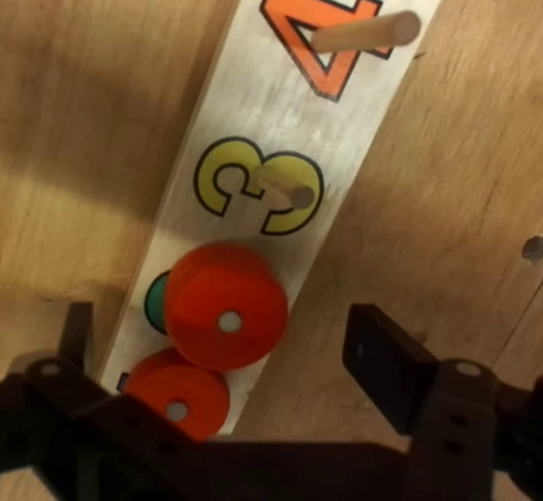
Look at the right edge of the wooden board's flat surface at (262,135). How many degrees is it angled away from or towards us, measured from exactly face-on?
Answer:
Away by 16 degrees
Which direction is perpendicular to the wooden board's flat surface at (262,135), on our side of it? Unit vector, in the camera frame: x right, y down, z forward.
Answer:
(0.28, 0.33, -0.90)
